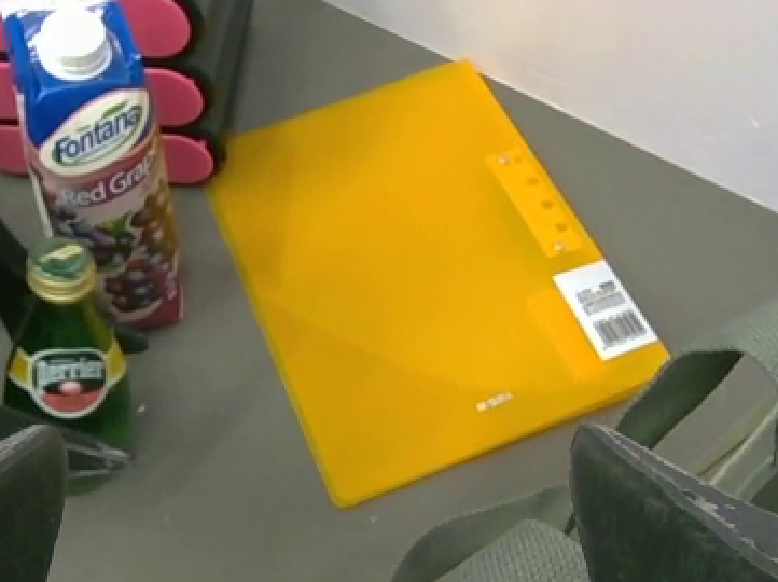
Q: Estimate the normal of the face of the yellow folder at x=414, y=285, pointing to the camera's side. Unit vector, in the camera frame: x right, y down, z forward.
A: [-0.02, -0.54, -0.84]
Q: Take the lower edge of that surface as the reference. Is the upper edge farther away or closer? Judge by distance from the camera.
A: Farther away
